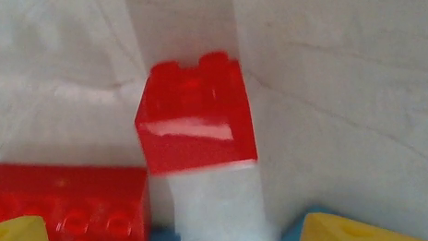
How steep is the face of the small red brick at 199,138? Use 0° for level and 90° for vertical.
4°.
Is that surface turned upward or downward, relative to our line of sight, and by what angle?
32° down.
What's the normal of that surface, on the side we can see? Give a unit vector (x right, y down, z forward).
[0.08, 0.49, -0.87]
